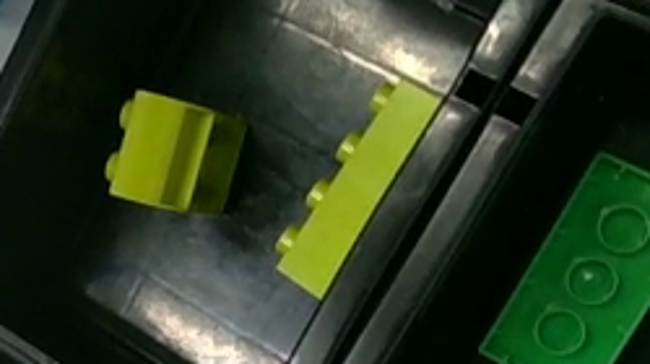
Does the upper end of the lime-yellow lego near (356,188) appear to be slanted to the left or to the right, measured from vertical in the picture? right
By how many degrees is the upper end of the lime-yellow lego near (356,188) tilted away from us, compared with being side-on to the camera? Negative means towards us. -3
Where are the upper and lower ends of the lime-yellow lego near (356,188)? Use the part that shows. (419,87) and (295,284)
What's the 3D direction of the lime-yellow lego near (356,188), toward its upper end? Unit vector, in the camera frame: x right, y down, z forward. (0.51, -0.85, -0.07)
